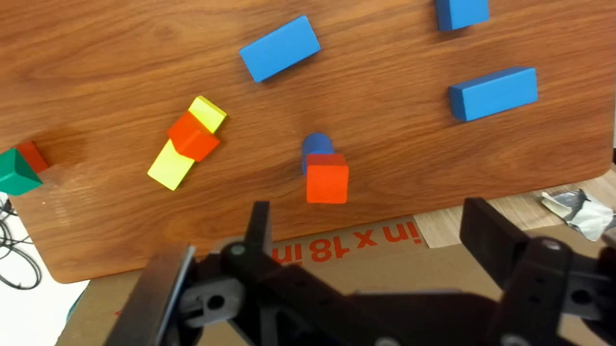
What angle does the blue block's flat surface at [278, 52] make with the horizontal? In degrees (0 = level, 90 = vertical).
1°
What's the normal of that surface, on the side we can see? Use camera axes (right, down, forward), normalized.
x=-0.02, y=0.35, z=-0.94
